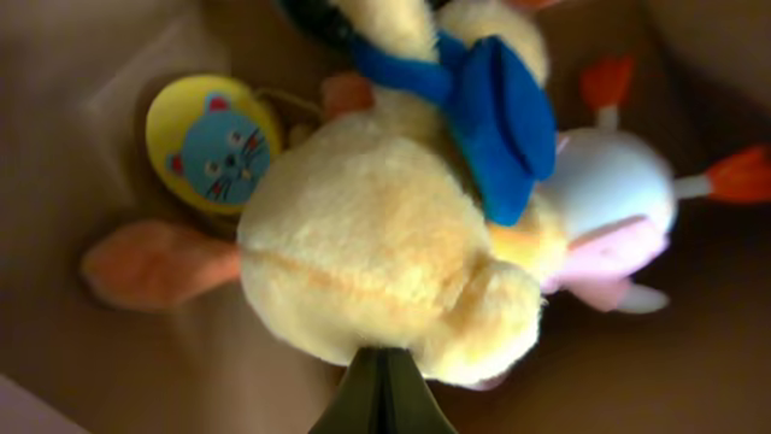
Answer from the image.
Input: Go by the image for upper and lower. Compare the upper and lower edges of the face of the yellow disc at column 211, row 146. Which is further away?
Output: the lower edge
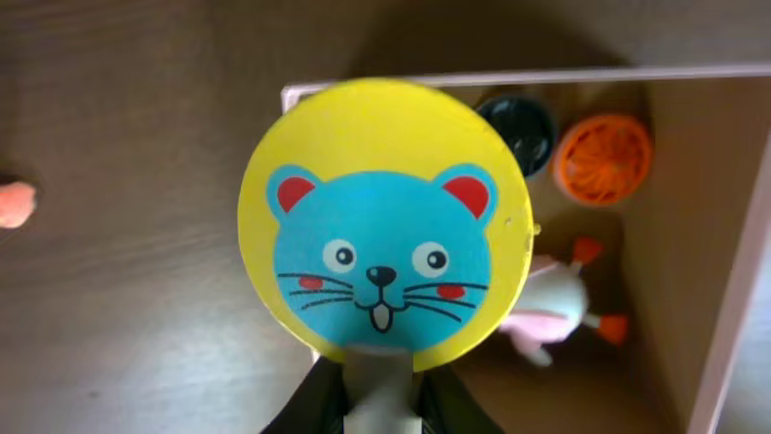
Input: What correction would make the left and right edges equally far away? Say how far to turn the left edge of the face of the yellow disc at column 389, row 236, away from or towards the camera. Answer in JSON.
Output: {"turn": "towards", "degrees": 8}
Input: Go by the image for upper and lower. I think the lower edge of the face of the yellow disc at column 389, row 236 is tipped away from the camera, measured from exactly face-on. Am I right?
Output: yes
